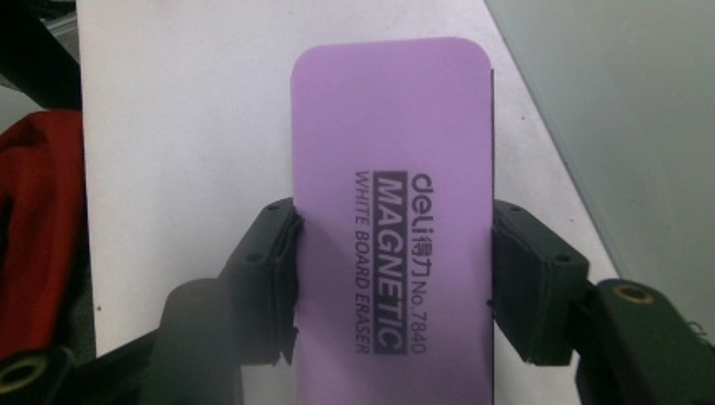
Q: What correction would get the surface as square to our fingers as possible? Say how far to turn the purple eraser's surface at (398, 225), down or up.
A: Turn it down by 16 deg
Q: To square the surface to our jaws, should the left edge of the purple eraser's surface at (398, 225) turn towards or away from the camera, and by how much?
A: Turn it towards the camera by 6 deg
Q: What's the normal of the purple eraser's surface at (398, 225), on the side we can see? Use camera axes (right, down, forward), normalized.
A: [-0.10, 0.03, -0.99]
